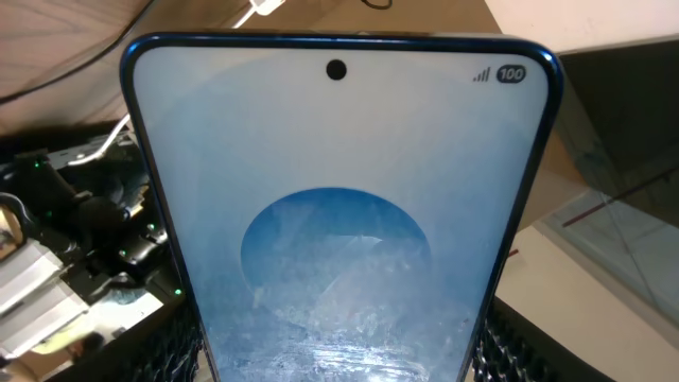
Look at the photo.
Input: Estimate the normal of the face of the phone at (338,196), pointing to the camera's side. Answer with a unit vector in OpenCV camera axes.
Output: [-0.05, 0.49, -0.87]
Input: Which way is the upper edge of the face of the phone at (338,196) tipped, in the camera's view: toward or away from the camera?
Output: Toward
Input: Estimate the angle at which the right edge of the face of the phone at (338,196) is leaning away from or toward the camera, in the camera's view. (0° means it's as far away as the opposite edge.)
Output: 3 deg toward
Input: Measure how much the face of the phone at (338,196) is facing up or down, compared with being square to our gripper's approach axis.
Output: 3 deg down
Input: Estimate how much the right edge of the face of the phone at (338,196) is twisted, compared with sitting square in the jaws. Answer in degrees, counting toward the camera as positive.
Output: 2
